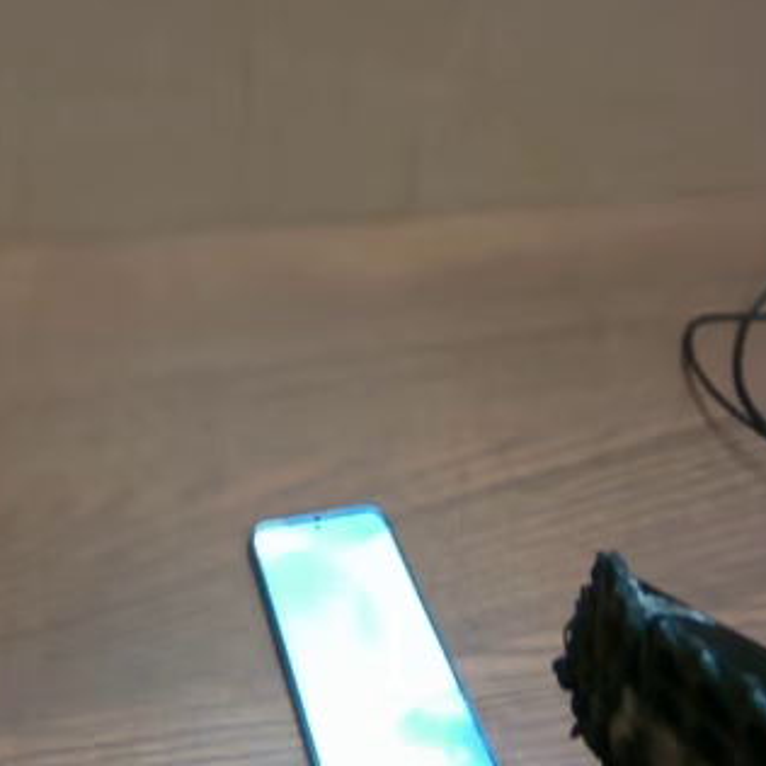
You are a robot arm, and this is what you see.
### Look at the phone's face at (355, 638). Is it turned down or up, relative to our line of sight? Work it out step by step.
Normal (right, down, forward): x=0.15, y=-0.71, z=-0.69
Result: Up

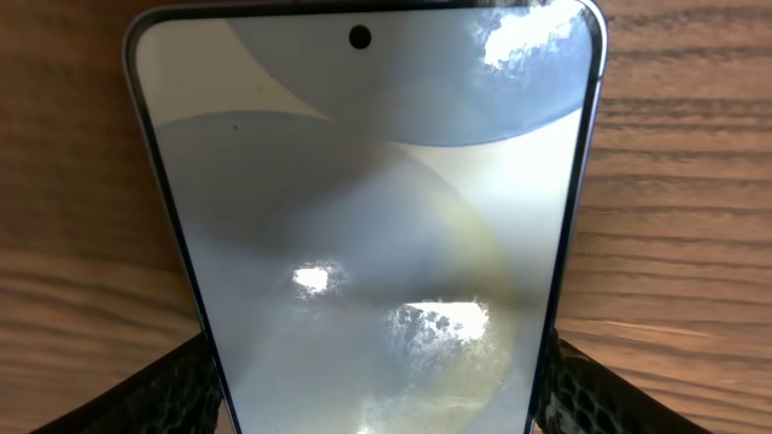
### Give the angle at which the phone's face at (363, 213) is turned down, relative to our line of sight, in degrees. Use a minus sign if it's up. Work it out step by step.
Normal (right, down, forward): x=-0.01, y=0.43, z=-0.90
Result: 25

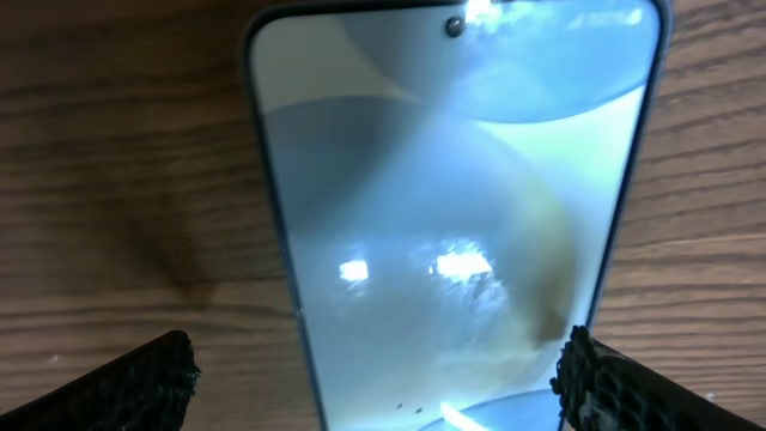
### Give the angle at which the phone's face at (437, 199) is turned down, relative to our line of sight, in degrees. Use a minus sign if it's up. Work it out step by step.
Normal (right, down, forward): x=0.03, y=0.52, z=-0.85
Result: 30

